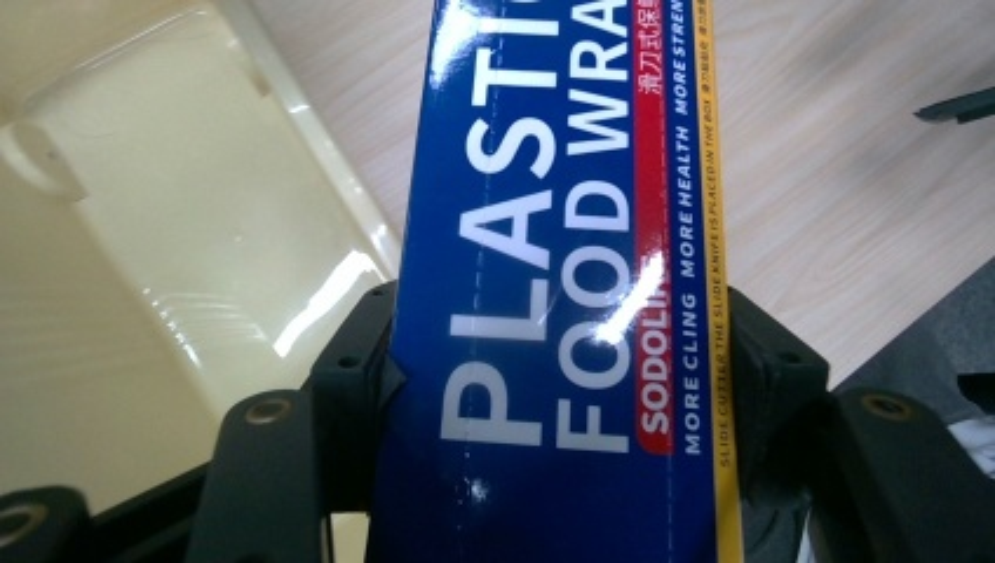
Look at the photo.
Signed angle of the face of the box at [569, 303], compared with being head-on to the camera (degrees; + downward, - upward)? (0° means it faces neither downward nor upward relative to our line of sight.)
-13

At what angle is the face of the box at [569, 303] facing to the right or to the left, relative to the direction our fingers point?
2 degrees left.

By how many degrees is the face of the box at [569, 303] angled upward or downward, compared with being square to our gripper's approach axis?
33 degrees up.

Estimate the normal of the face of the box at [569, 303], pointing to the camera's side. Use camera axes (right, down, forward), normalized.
x=-0.02, y=-0.27, z=-0.96

